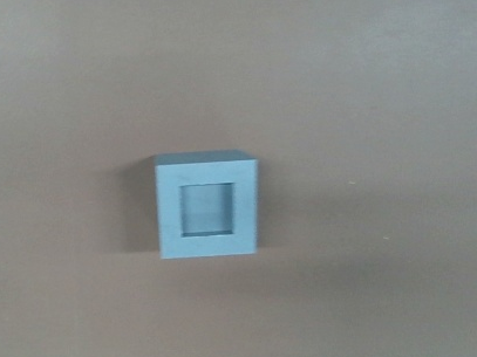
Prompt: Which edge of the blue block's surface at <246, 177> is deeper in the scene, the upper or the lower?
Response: lower

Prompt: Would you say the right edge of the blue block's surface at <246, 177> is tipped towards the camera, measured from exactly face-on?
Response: nope

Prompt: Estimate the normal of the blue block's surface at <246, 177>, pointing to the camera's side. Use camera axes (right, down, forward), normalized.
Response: x=0.22, y=0.16, z=-0.96

